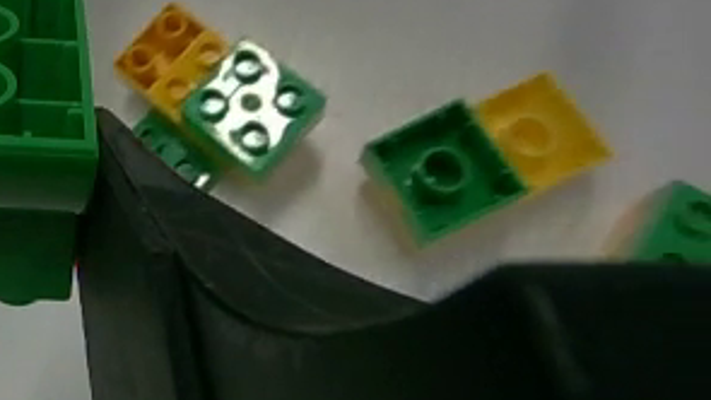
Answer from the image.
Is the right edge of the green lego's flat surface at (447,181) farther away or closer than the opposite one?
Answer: Farther away
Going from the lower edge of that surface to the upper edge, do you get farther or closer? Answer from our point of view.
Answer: Farther
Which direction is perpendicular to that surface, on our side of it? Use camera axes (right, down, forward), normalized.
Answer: x=0.08, y=-0.29, z=-0.95
